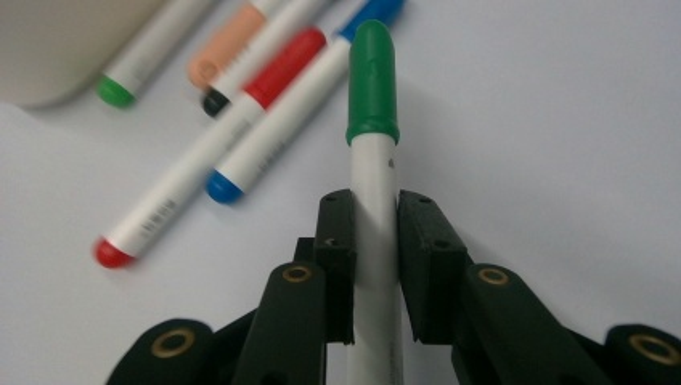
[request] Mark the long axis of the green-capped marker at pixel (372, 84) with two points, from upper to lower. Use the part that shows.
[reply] (373, 20) and (372, 143)
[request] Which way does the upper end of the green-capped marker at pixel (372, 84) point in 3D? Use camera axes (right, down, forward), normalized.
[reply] x=0.04, y=-0.94, z=0.33
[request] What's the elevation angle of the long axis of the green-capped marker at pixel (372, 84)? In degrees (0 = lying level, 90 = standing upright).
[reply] 0 degrees.
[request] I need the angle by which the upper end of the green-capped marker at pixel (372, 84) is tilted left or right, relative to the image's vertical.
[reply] 1 degree right.
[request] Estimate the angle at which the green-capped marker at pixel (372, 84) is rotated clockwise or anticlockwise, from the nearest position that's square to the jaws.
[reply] 3 degrees clockwise.
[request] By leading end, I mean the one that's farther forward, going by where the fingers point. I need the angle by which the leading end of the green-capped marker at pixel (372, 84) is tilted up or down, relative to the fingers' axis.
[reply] 53 degrees up.
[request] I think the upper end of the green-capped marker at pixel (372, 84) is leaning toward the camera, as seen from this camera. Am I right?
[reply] No.
